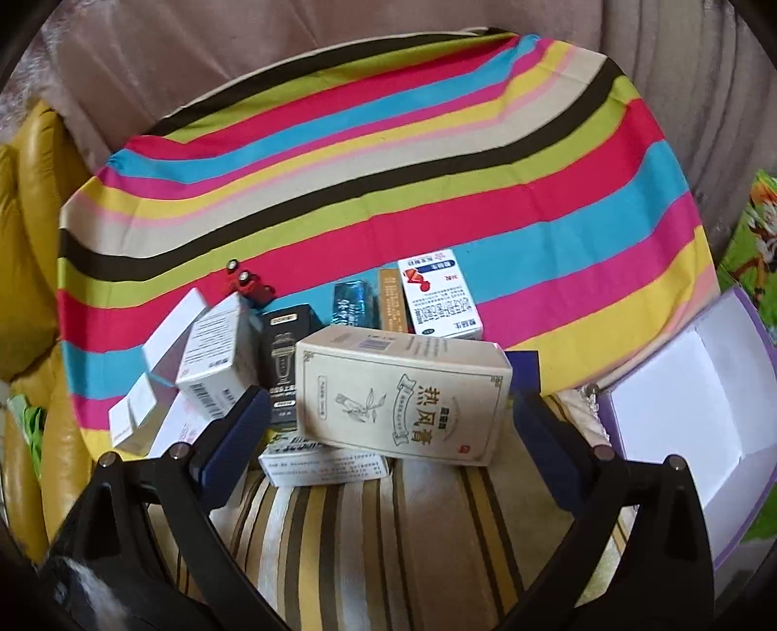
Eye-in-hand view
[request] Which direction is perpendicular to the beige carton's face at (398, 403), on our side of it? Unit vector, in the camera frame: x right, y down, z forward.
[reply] (-0.18, 0.11, -0.98)
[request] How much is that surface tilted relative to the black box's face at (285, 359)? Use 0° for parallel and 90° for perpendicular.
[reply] 37°
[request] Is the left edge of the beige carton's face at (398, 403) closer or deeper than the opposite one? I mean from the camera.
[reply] deeper
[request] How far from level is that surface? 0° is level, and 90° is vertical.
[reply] 36°
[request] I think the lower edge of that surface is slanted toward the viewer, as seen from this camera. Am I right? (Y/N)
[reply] N
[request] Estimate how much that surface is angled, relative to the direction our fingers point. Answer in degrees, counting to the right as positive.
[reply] -10
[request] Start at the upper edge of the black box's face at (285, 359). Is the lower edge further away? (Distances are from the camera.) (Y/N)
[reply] N
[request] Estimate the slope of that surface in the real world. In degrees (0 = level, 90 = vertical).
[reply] 2°
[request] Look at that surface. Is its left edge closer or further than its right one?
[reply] further
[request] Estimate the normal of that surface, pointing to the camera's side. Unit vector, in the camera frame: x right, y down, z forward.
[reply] (-0.17, -0.52, -0.84)
